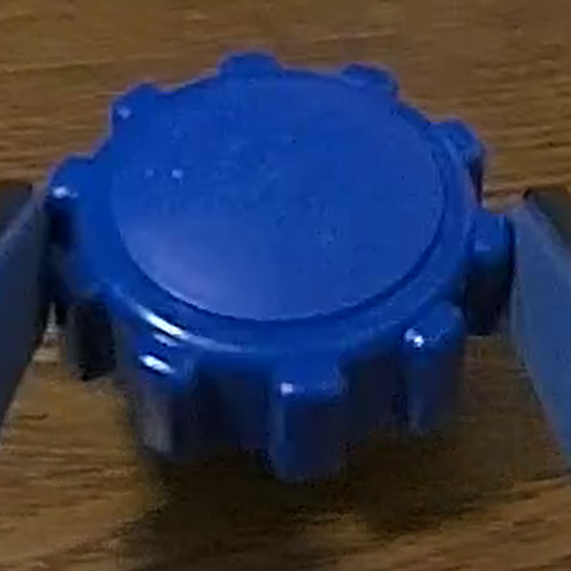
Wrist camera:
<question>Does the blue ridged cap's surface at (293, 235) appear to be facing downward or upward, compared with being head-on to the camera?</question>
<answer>upward</answer>
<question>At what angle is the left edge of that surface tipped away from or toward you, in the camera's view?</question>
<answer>2 degrees toward me</answer>
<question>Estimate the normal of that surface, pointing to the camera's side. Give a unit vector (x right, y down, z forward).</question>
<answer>[0.03, -0.59, -0.80]</answer>
